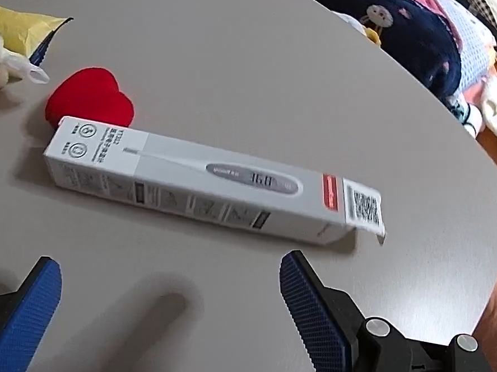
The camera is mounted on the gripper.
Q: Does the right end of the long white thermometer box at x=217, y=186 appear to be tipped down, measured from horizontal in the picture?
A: yes
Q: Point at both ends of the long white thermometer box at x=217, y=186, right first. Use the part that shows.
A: x=389, y=223 and x=44, y=147
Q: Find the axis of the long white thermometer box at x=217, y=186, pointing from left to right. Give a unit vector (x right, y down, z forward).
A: [0.97, 0.21, 0.13]
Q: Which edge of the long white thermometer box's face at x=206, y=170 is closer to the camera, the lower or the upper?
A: lower
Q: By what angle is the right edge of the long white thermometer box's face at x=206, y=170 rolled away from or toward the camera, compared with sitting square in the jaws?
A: away by 3 degrees
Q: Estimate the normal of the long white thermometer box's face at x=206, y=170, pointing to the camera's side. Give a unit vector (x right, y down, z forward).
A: [0.24, -0.52, -0.82]
